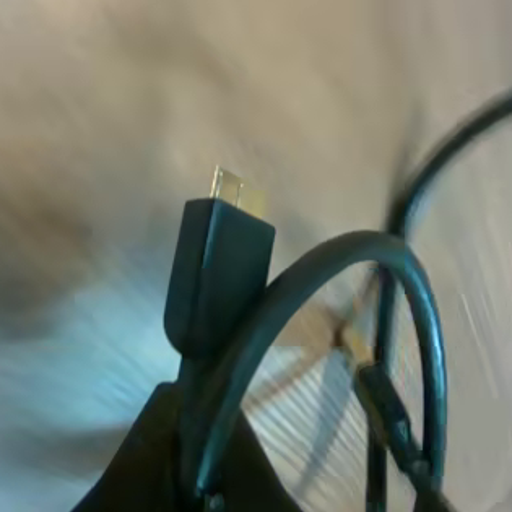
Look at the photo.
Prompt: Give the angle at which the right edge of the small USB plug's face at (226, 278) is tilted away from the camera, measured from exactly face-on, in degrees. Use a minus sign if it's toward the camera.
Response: 43

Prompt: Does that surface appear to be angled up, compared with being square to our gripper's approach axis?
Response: Yes.

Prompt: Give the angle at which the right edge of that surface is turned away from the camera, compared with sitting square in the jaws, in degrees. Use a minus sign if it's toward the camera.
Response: 40

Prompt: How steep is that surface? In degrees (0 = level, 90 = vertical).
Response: 14°.

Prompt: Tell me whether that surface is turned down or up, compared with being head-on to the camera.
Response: Down.

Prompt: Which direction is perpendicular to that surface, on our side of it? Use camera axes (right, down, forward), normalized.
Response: [0.72, 0.12, -0.69]

